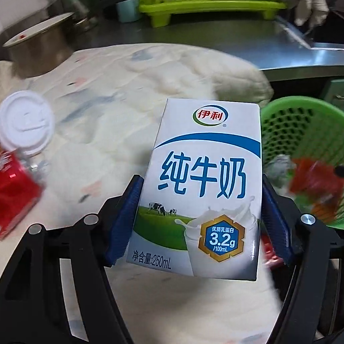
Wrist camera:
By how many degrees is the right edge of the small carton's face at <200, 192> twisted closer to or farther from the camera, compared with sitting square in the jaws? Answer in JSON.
{"direction": "closer", "degrees": 4}
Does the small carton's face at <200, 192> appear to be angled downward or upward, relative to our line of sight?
up
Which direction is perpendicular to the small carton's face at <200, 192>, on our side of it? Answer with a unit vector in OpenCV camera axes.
x=-0.18, y=-0.38, z=-0.91
